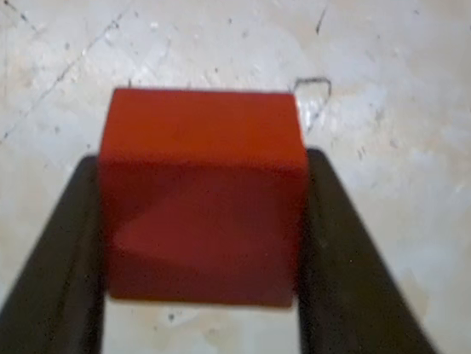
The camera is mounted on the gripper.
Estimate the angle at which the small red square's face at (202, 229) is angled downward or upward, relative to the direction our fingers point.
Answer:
8 degrees up
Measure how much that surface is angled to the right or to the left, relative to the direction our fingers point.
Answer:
3 degrees left
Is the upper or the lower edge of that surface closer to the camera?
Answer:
upper
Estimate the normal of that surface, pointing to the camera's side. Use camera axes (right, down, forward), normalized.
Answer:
[0.01, 0.71, -0.70]
